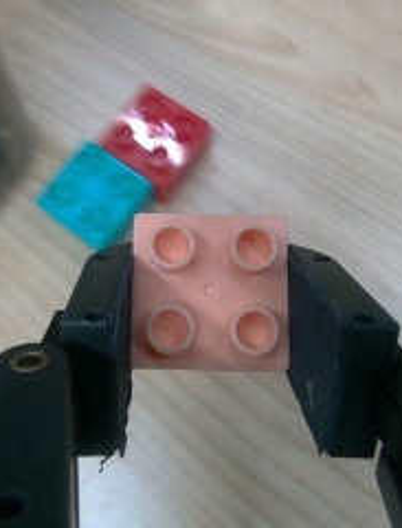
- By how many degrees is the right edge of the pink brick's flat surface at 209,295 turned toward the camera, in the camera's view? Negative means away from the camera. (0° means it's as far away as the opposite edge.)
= -4
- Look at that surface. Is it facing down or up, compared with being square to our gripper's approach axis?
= up
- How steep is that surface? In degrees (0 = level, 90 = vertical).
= 8°
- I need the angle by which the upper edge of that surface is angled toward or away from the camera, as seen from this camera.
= away from the camera by 4°
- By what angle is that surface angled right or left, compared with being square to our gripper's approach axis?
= left by 3°
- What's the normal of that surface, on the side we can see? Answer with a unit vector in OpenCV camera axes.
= (0.05, -0.13, -0.99)
